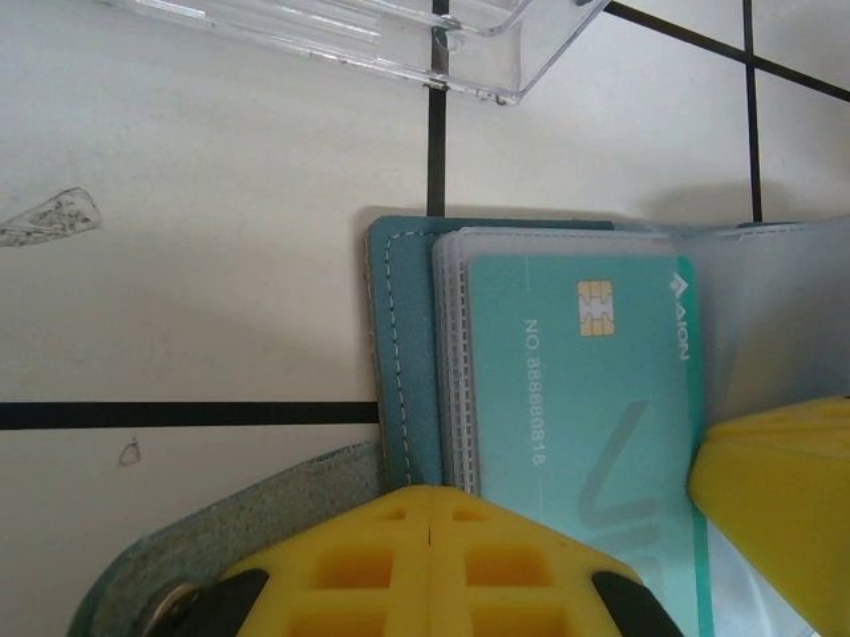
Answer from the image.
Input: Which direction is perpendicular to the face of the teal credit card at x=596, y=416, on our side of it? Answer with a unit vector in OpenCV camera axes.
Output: [0.36, -0.09, -0.93]
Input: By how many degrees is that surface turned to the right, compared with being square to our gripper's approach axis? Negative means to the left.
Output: 24
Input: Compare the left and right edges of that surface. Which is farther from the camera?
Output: right
